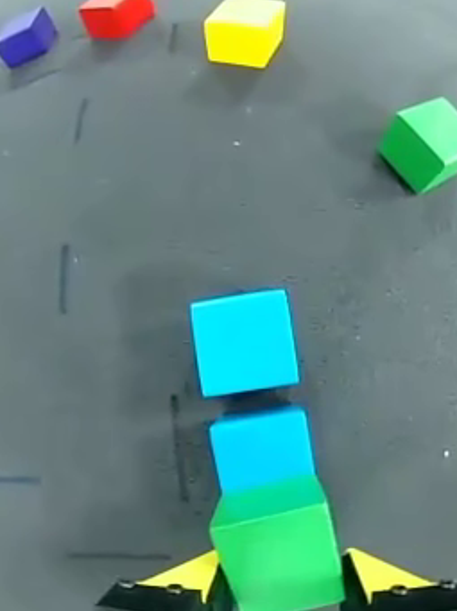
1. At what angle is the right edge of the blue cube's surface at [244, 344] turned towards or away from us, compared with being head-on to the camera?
Towards by 3°.
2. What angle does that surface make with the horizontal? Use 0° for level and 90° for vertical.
1°.
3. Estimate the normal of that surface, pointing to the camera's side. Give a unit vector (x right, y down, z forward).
[-0.10, -0.19, -0.98]
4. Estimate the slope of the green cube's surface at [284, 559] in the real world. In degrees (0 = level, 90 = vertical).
0°.
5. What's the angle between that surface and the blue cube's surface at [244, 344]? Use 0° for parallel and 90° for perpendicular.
1°.
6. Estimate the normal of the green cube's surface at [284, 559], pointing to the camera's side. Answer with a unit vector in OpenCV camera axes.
[-0.08, -0.19, -0.98]
